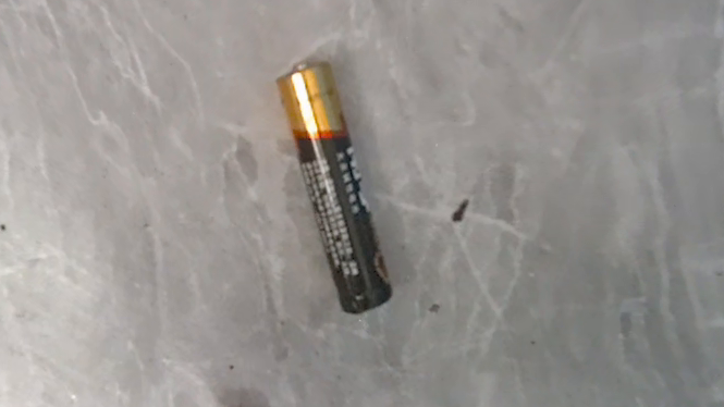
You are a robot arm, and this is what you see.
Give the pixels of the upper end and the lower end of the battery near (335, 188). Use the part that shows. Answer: (300, 64) and (370, 309)
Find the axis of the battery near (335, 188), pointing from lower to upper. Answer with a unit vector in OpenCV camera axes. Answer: (-0.29, -0.95, -0.14)
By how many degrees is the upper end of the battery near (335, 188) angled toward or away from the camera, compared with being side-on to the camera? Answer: Toward by 6 degrees.
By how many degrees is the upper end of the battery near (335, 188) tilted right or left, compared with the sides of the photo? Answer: Left by 16 degrees.
